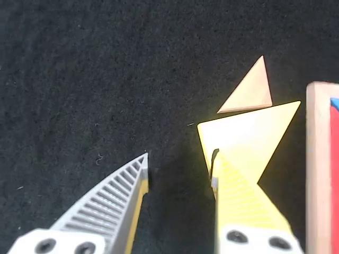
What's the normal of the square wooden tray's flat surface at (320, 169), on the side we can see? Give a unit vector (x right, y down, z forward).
x=-0.03, y=-0.15, z=-0.99
